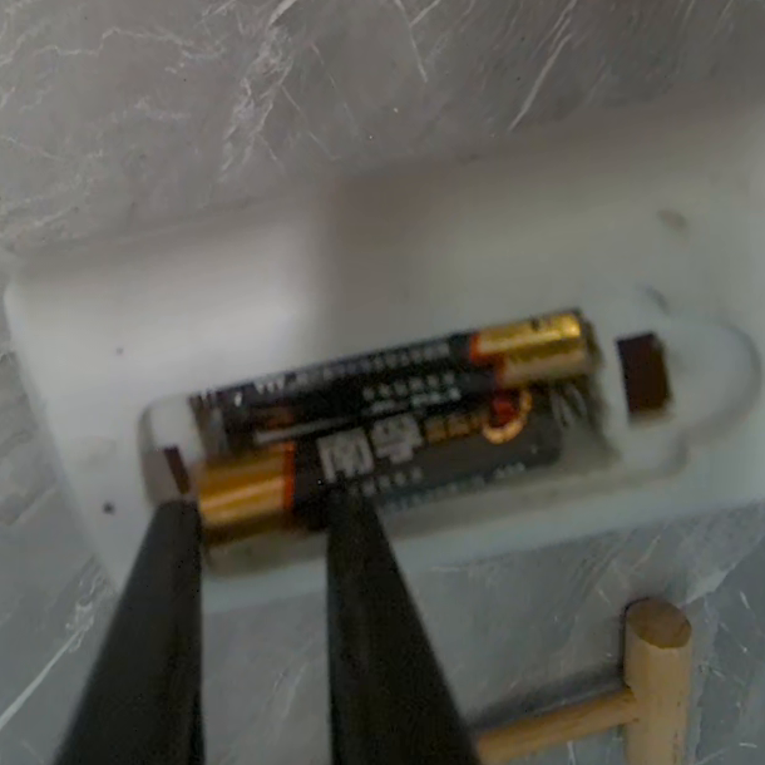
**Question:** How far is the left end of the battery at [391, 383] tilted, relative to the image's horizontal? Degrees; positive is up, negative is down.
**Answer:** -14

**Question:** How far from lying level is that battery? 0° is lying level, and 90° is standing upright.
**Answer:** 23°

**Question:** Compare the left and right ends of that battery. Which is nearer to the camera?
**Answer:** The right end

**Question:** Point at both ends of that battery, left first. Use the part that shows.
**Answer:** [196, 431] and [591, 334]

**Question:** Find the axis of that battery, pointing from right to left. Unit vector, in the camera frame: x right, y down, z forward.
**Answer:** [-0.96, 0.23, 0.19]

